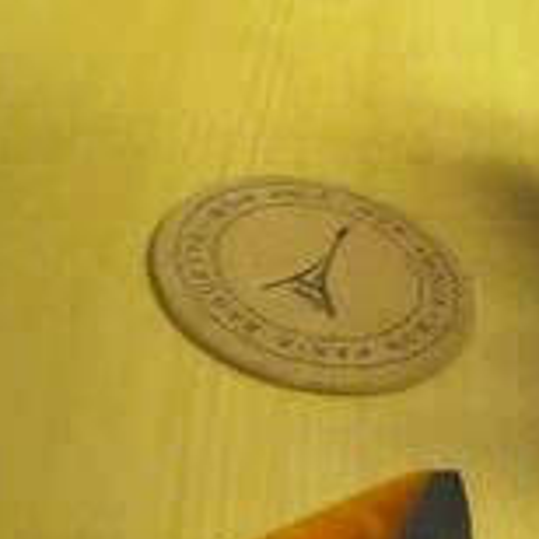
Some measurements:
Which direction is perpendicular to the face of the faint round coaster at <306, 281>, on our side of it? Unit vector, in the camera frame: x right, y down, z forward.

[0.20, -0.70, -0.68]

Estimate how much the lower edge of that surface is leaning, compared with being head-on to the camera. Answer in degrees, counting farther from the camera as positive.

-45

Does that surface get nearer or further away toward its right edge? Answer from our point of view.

Further away

